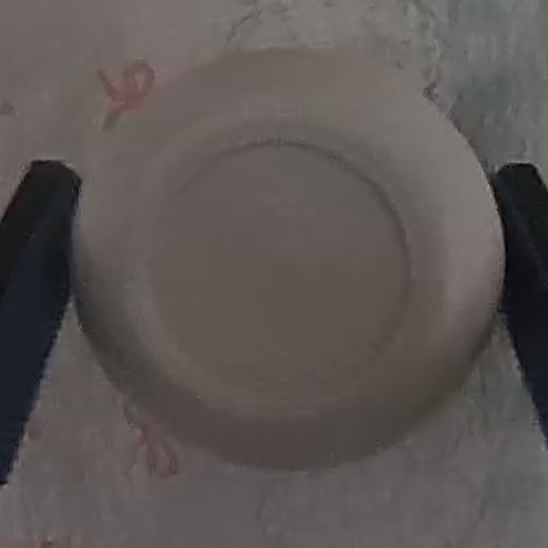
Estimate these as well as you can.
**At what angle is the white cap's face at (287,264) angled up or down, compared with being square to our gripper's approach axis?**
30° up

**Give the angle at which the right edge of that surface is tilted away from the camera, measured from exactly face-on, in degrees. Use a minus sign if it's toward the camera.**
-3

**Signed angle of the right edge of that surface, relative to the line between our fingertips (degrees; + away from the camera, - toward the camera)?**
-4

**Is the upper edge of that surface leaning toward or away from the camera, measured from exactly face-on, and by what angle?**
5° toward

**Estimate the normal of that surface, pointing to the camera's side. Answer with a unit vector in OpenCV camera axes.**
x=-0.07, y=0.11, z=-0.99

